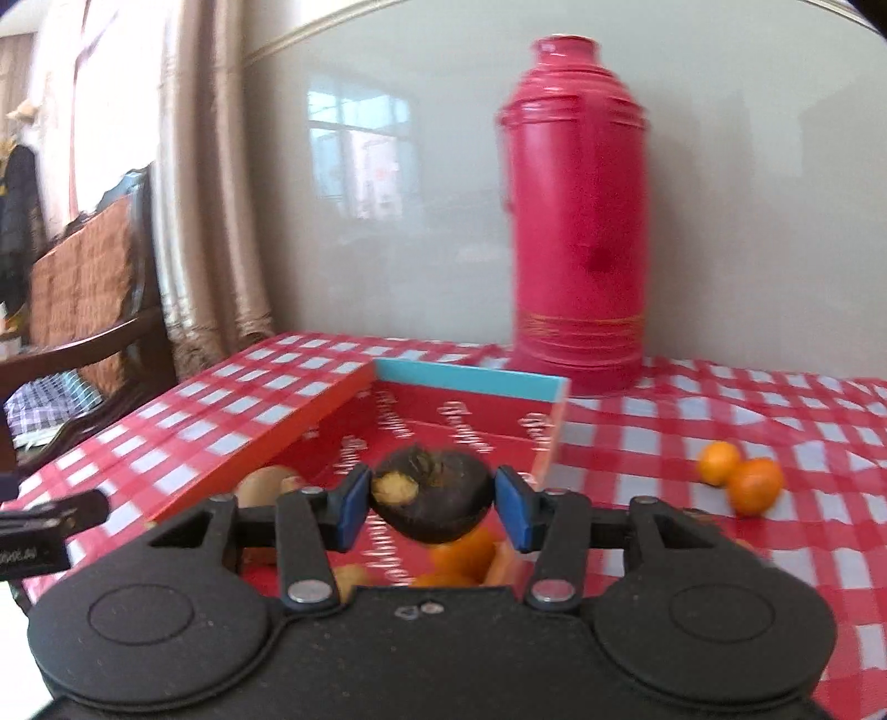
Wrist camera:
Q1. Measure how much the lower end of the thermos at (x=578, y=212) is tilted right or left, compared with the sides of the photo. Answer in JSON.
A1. {"direction": "right", "degrees": 2}

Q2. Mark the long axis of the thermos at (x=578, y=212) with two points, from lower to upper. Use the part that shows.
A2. (x=574, y=394) and (x=561, y=35)

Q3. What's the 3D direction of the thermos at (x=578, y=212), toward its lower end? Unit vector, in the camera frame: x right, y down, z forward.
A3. [0.08, 0.92, 0.39]

